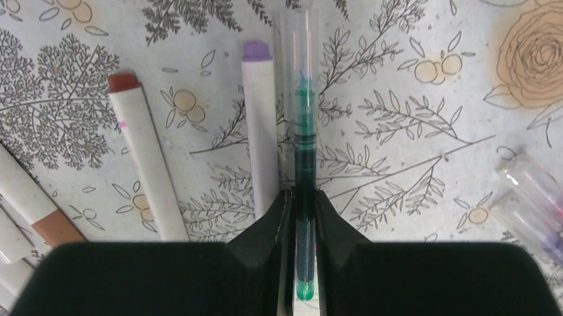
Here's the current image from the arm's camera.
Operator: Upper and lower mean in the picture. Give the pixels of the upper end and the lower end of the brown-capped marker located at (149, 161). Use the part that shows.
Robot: (119, 73) and (177, 244)
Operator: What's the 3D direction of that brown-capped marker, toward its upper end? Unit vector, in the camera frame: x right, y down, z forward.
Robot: (-0.15, -0.91, -0.39)
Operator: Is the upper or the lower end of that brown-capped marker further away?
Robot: The lower end
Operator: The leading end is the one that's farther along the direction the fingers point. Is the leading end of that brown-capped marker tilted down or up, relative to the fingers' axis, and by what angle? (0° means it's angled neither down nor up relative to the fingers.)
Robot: 63° up
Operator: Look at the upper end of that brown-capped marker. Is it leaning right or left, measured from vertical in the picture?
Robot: Left
